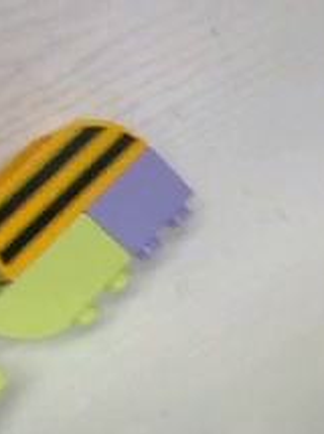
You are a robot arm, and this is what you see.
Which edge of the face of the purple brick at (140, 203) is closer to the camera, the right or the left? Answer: left
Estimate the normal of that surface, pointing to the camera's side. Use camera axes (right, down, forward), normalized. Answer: x=0.40, y=-0.07, z=-0.91
